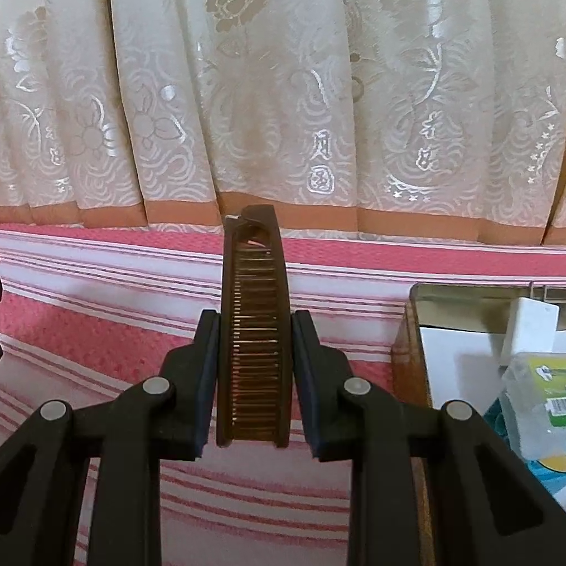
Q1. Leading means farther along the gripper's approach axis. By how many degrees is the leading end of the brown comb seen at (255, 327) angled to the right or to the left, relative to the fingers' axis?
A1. to the left by 1 degree

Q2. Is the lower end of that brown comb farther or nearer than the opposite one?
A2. nearer

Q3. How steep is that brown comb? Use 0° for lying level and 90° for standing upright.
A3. 23 degrees

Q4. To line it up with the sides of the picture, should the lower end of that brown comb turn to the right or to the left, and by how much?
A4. turn it to the left by 1 degree

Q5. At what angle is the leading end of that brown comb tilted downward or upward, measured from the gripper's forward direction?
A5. upward by 34 degrees

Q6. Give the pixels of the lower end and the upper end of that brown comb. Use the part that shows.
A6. (256, 447) and (253, 205)

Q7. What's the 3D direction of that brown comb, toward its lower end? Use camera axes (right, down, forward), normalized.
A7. [0.06, 0.84, -0.53]

